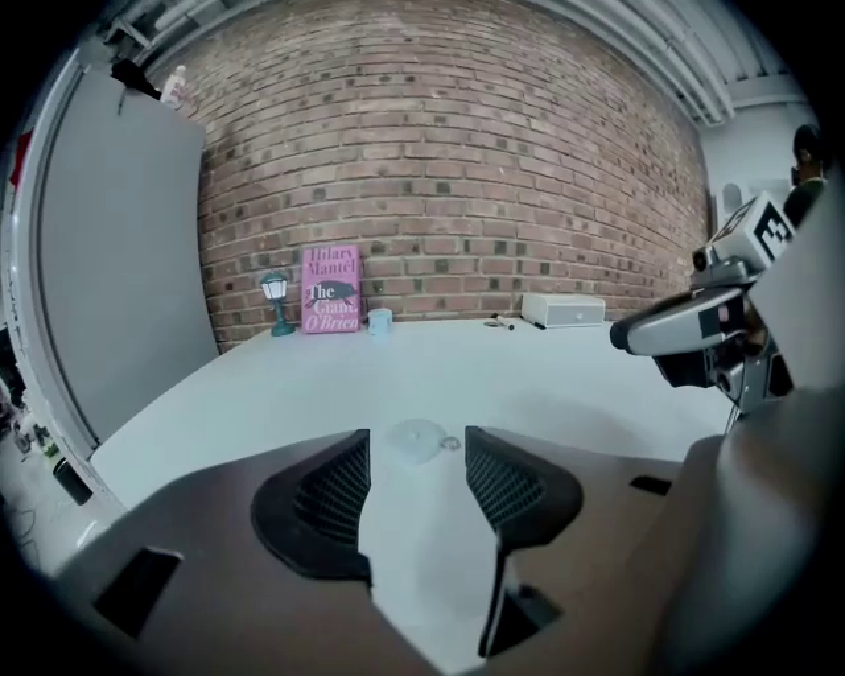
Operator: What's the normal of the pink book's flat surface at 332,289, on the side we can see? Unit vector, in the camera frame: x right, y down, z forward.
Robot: (0.11, 0.03, -0.99)
